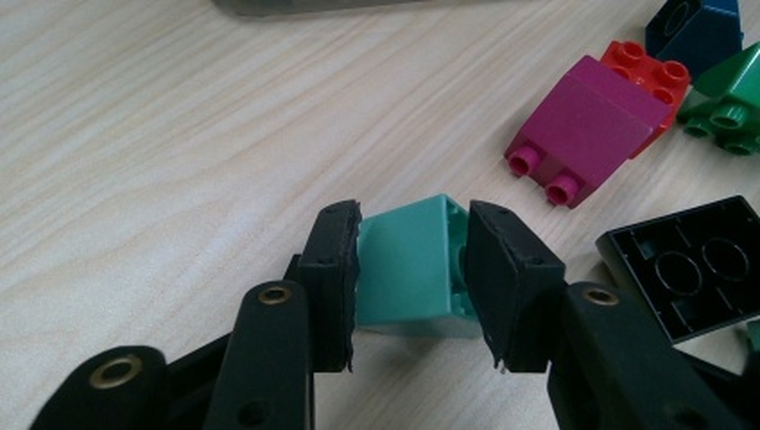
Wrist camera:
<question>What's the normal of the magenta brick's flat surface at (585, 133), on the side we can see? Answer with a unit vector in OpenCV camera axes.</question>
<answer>(-0.46, 0.14, -0.88)</answer>
